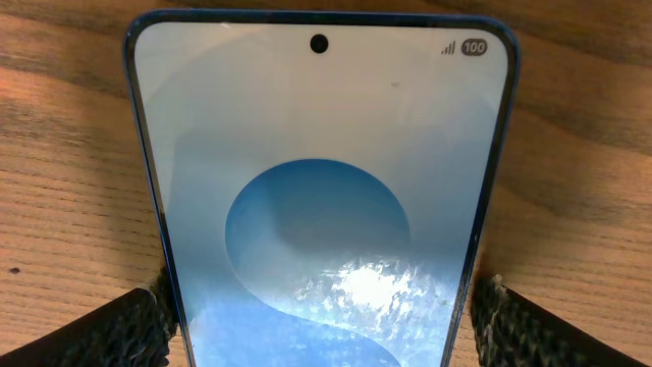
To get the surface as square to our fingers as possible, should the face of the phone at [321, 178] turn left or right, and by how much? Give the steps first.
Normal (right, down, forward): [-0.01, 0.38, -0.93]
Fingers: [0.01, -0.44, 0.90]
Result: 0°

